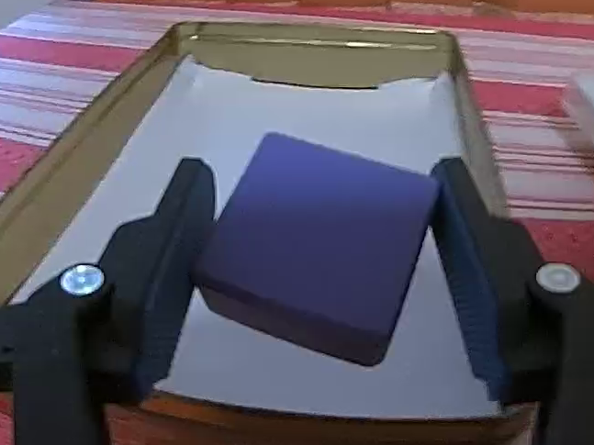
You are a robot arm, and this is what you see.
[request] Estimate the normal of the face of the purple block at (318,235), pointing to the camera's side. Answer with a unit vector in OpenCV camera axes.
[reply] (-0.06, -0.49, -0.87)
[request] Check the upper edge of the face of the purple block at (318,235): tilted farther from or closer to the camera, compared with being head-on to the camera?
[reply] Farther from the camera
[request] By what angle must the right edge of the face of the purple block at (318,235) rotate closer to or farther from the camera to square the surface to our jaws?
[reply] Turn it 2° farther from the camera
